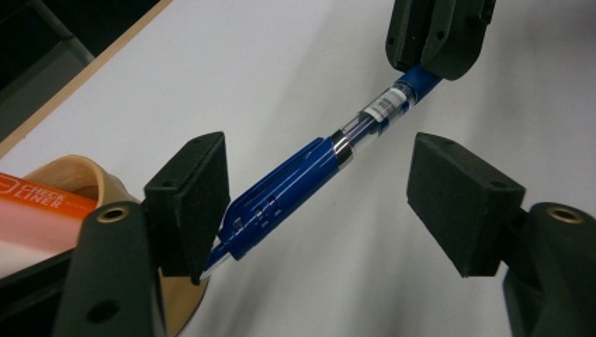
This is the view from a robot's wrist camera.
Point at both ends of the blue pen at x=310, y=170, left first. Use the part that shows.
x=192, y=266 and x=431, y=70
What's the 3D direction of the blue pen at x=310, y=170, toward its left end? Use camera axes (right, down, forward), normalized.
[-0.76, 0.62, -0.20]
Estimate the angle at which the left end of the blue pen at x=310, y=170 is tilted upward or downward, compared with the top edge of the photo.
down by 39°
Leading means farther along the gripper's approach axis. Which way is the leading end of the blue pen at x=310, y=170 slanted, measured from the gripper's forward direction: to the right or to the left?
right
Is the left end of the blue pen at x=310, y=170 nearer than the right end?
yes
